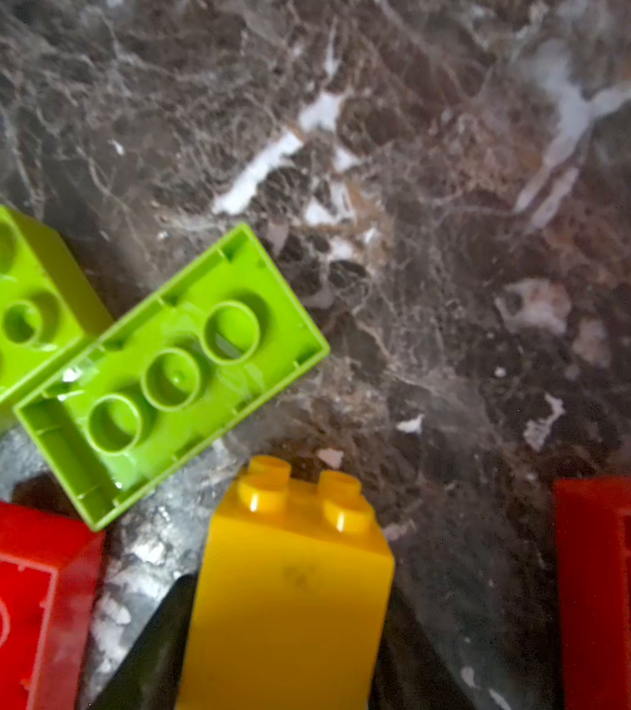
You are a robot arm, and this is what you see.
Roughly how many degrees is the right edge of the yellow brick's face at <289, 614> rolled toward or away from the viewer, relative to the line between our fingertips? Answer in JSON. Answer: {"direction": "toward", "degrees": 3}
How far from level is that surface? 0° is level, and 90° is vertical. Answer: 2 degrees
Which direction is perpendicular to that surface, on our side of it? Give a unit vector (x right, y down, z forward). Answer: (0.06, -0.02, -1.00)
